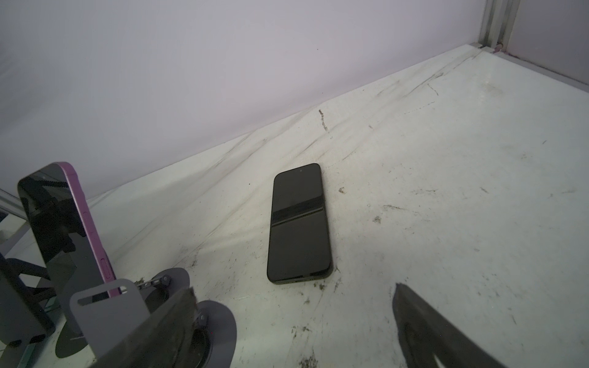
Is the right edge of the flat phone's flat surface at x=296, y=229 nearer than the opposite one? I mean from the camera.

Yes.

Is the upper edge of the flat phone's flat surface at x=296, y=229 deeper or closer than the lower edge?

Deeper.

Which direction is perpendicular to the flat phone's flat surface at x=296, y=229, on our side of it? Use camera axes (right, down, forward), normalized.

[-0.36, -0.62, -0.70]

